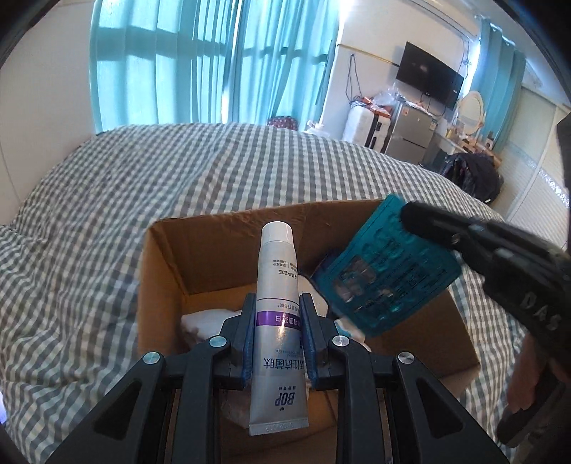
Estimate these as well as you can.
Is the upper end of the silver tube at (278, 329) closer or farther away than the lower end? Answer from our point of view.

Farther away.

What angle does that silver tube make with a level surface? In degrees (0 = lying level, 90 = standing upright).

1 degree.

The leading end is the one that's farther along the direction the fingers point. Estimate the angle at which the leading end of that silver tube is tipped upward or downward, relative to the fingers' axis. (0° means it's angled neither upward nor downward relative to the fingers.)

38 degrees upward.

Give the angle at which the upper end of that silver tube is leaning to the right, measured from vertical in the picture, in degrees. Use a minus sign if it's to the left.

-1

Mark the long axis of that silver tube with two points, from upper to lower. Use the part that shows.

(276, 221) and (280, 435)

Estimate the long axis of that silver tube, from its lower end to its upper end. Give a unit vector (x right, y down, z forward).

x=-0.04, y=-0.76, z=0.64

